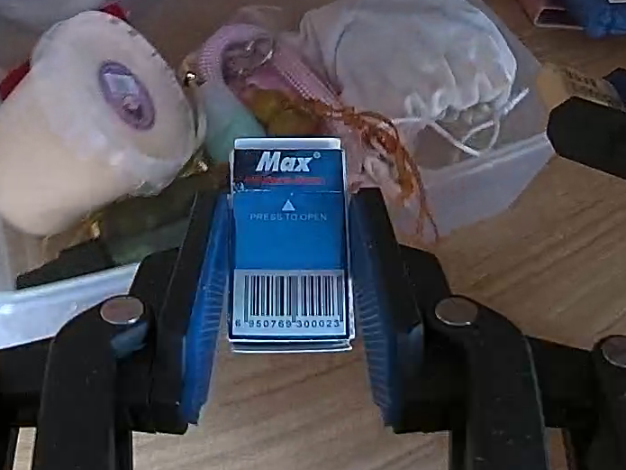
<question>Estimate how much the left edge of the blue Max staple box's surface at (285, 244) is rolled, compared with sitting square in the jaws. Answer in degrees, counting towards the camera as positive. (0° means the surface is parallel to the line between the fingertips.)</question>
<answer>0</answer>
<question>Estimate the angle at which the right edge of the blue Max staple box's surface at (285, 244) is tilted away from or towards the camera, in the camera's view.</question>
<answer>Away from the camera by 1 degree</answer>
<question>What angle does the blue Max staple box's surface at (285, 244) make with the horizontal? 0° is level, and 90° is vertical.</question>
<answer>15 degrees</answer>
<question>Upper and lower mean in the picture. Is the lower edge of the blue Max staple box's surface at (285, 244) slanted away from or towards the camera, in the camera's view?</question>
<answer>Towards the camera</answer>
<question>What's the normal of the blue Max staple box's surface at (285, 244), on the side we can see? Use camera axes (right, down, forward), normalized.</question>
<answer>x=0.06, y=-0.26, z=-0.96</answer>
